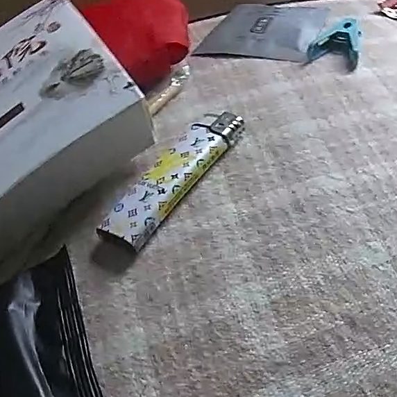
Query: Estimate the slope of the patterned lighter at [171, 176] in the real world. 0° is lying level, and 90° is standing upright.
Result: 0 degrees
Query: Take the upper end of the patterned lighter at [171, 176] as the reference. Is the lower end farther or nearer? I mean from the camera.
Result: Nearer
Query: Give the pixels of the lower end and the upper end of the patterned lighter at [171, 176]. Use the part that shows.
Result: [113, 246] and [235, 111]
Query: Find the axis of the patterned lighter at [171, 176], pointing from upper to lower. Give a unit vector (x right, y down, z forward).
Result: [-0.56, 0.69, -0.45]
